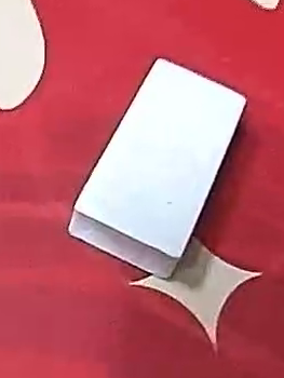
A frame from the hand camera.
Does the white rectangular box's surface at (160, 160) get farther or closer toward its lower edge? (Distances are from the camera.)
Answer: Closer.
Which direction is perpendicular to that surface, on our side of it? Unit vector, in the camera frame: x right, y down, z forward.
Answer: [0.22, -0.56, -0.80]
